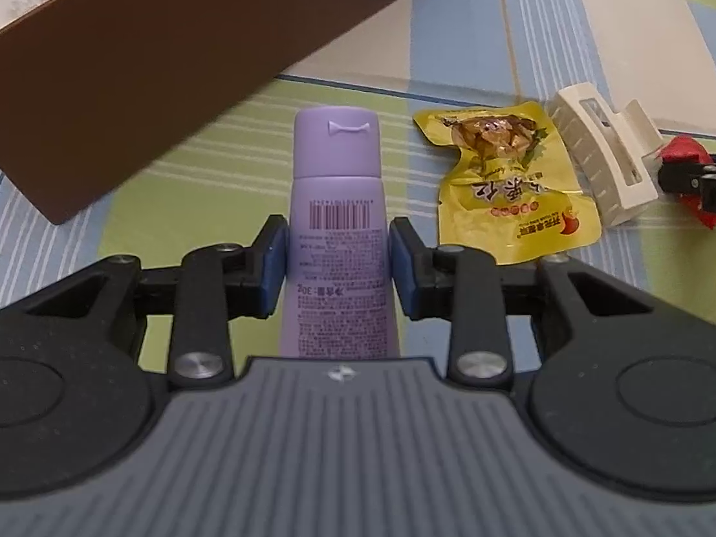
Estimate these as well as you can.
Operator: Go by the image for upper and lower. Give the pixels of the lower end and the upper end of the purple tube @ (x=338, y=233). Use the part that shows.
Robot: (x=341, y=360) and (x=335, y=106)
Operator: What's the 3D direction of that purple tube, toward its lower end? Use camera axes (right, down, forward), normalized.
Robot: x=0.03, y=1.00, z=-0.06
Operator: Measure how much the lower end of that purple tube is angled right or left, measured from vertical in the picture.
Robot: Right by 1°.
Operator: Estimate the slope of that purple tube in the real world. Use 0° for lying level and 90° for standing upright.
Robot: 13°.
